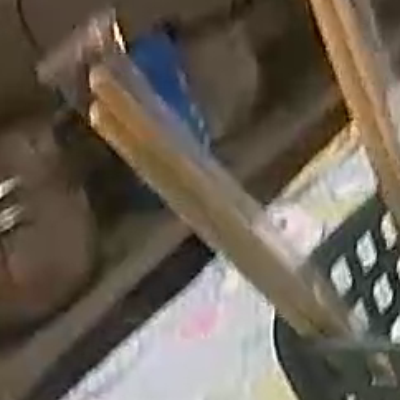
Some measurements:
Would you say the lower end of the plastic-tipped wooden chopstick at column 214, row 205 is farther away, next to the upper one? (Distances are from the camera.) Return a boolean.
True

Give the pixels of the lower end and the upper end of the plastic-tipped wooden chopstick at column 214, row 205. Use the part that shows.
column 338, row 343 and column 92, row 67

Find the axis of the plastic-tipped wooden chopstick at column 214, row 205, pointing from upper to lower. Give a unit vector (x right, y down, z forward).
(0.64, 0.70, 0.31)

